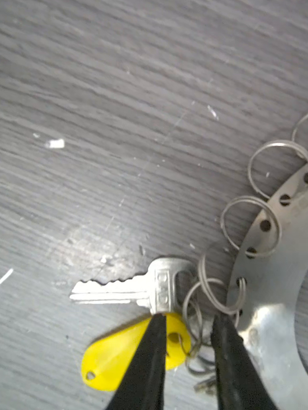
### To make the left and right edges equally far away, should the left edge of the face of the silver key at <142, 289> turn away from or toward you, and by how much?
Turn it 14° toward me

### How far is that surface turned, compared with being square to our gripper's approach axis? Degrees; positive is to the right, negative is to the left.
-4

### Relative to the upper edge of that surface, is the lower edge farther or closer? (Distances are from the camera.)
Farther

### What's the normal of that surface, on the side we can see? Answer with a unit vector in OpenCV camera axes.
[-0.19, 0.21, -0.96]

